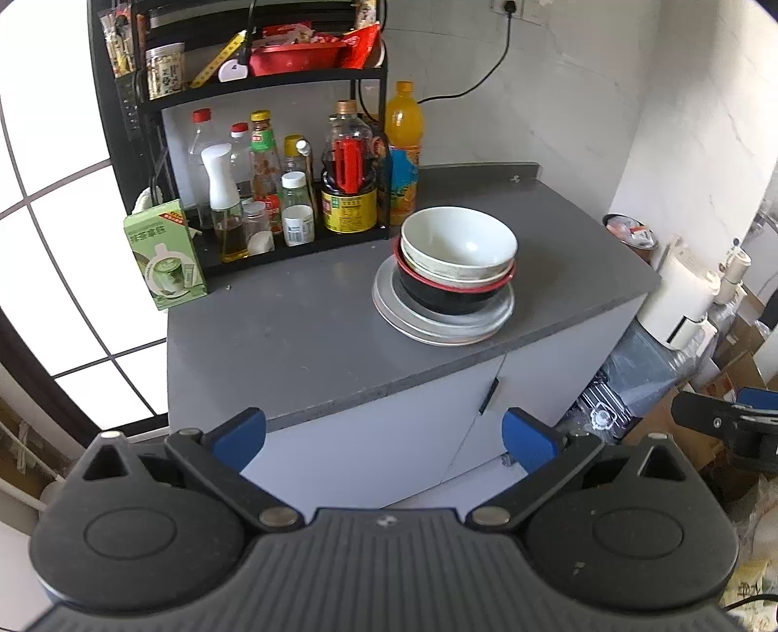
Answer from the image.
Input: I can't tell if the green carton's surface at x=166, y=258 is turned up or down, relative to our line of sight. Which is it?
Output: Down
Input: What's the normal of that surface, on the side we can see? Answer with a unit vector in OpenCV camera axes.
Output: [0.45, 0.64, -0.62]
